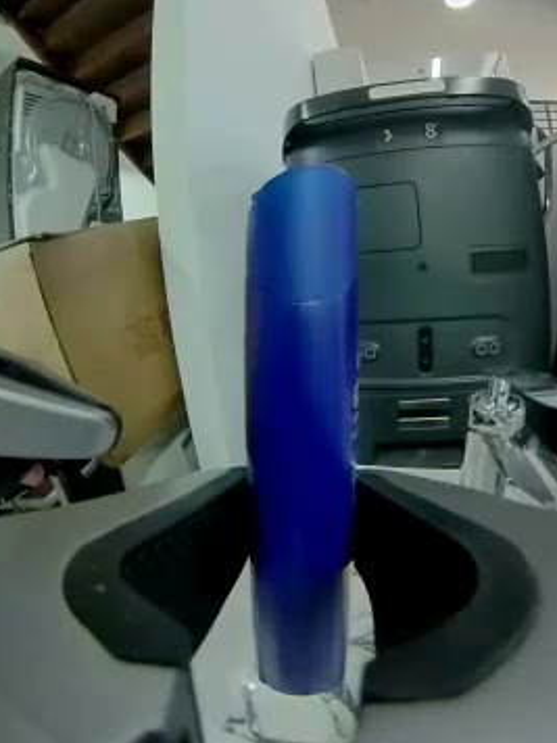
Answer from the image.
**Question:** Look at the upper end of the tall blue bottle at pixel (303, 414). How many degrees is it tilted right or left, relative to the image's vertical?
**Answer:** 0 degrees.

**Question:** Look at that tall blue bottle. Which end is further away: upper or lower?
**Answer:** Lower.

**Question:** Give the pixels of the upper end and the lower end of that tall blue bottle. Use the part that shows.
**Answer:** (301, 165) and (304, 694)

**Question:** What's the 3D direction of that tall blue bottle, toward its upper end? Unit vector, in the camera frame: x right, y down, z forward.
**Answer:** (-0.01, -0.99, -0.17)

